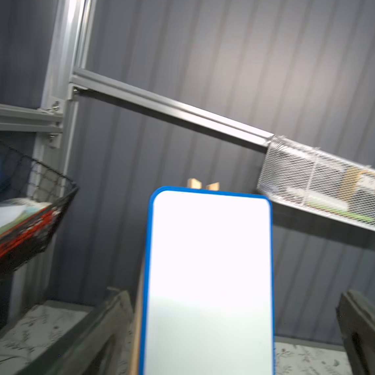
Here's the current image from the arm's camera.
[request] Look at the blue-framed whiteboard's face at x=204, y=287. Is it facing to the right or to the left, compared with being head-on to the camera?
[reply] to the right
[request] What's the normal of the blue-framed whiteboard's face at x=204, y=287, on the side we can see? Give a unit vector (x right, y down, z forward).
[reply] [0.49, -0.08, -0.87]
